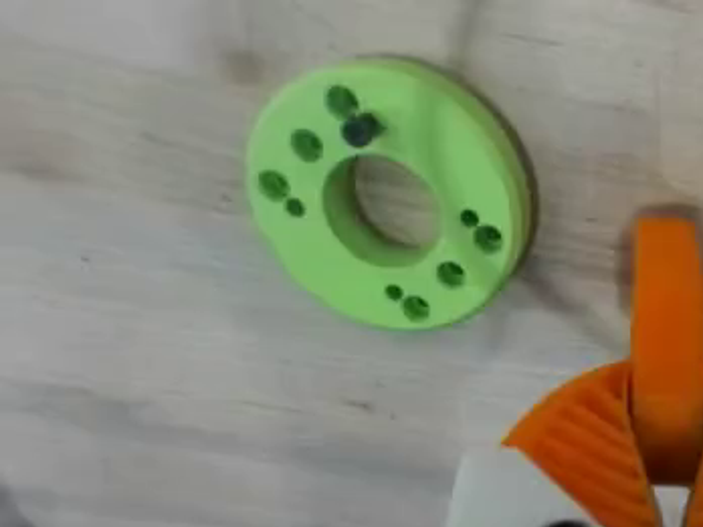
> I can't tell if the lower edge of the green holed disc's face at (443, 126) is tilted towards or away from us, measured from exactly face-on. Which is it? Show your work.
Normal (right, down, forward): x=-0.40, y=0.40, z=-0.82
Result: Away
